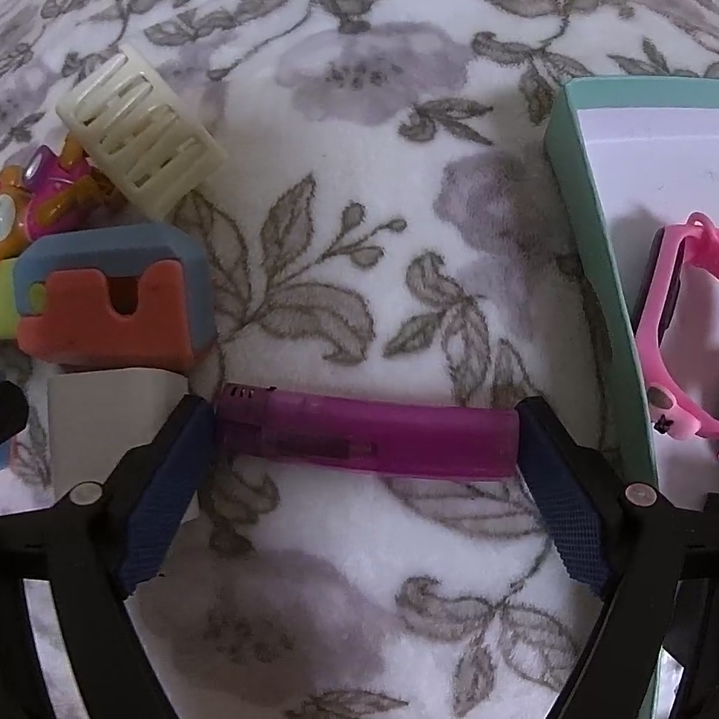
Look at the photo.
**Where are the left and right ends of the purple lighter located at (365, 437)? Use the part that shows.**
(213, 412) and (518, 449)

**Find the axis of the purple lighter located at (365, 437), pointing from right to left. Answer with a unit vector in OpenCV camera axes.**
(-0.99, -0.10, 0.13)

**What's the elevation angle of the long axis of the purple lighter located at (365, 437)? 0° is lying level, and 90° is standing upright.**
0 degrees

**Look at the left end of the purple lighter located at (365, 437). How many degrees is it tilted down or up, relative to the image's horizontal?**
up by 7 degrees

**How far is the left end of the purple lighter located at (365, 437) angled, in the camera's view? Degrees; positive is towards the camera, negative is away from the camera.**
-6

